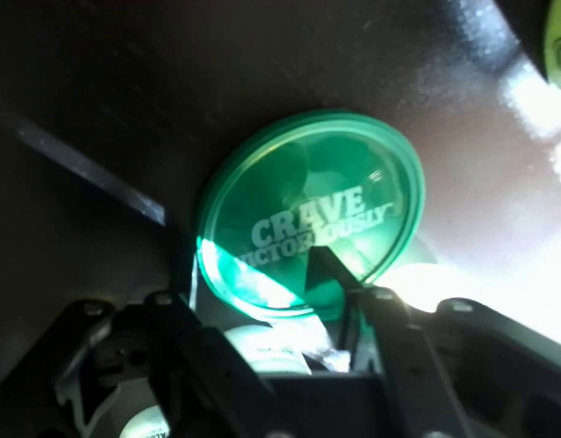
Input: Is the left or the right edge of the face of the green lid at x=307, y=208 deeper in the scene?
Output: Right.
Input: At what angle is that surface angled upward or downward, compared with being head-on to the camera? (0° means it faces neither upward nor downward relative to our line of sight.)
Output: 33 degrees down.
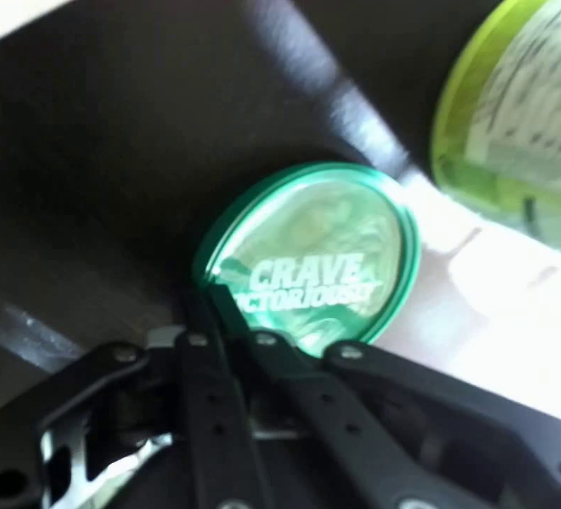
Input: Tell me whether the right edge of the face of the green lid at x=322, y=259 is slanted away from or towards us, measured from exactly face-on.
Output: Away.
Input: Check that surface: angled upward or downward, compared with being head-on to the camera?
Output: Down.
